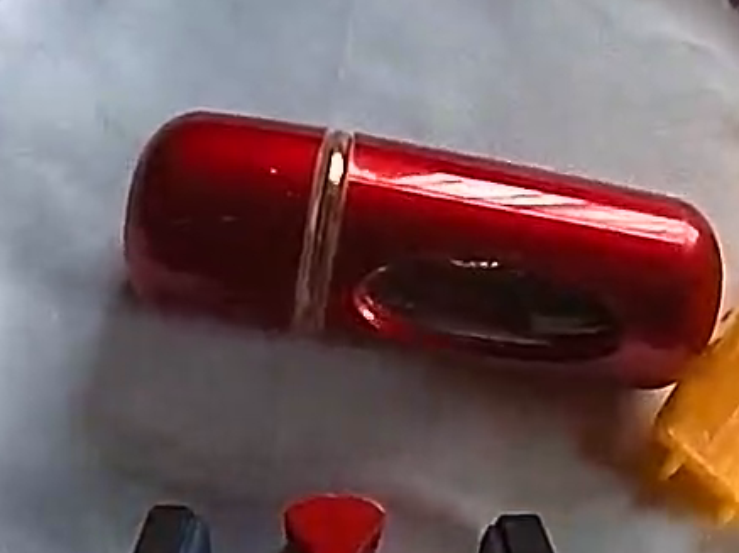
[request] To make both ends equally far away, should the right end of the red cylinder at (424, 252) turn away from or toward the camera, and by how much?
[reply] turn it toward the camera by 4°
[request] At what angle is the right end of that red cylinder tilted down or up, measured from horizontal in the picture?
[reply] down by 10°
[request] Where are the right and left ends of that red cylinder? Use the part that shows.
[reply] (719, 303) and (129, 204)
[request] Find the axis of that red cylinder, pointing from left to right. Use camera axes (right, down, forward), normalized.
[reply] x=0.99, y=0.16, z=0.02
